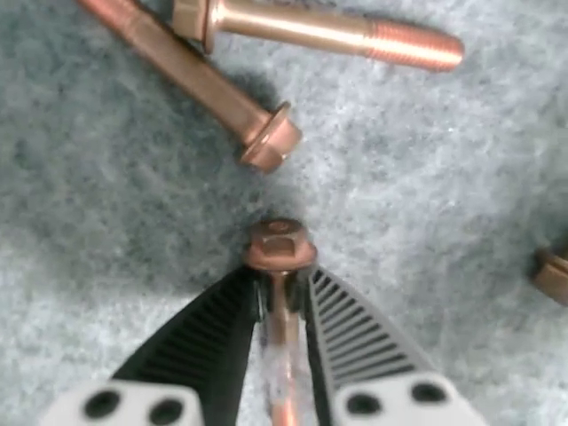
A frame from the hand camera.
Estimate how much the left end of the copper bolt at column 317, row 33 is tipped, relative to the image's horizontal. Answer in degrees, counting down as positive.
-7

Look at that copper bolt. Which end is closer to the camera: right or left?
Left.

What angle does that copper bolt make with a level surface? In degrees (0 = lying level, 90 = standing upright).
4°.

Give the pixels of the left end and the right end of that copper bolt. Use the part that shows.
column 172, row 15 and column 464, row 51

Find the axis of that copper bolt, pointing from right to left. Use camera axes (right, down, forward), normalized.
(-0.97, -0.01, -0.25)

